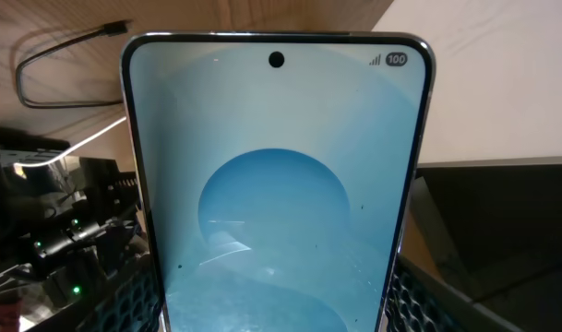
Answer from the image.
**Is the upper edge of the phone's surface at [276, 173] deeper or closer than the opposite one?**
Closer.

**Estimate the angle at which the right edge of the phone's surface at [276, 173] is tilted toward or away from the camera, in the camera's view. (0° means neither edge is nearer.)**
1 deg away.

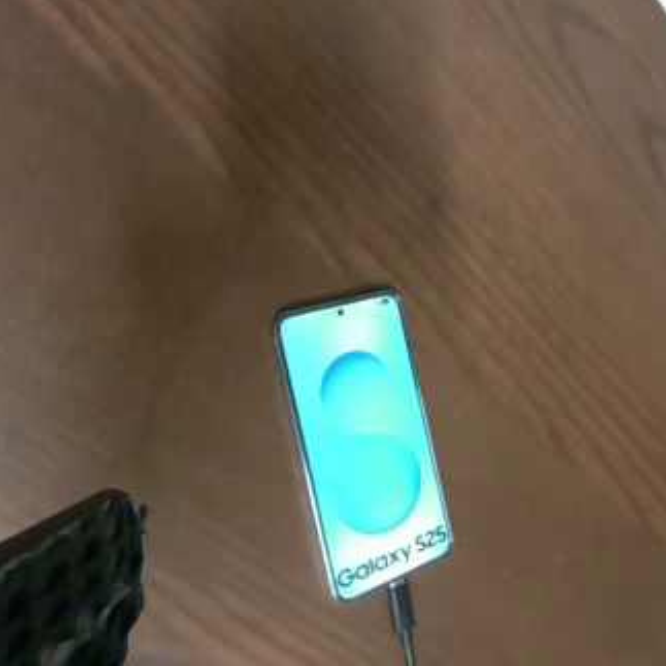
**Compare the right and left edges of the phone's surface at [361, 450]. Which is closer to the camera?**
Left.

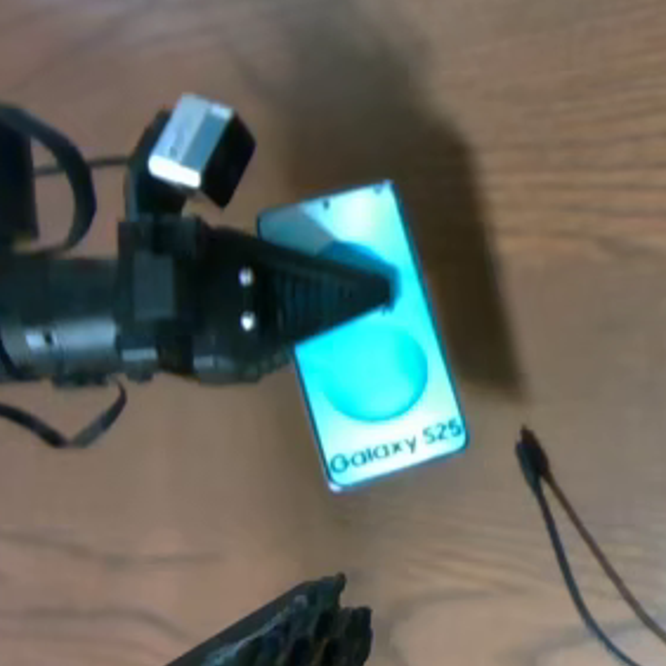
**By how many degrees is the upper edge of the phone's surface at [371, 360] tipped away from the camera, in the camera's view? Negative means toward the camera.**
6

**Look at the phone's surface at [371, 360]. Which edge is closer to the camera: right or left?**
Right.

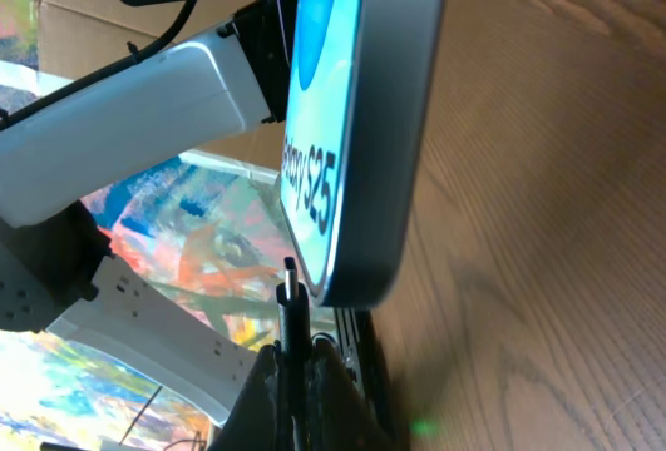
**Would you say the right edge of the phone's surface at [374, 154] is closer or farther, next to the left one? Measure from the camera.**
Farther.

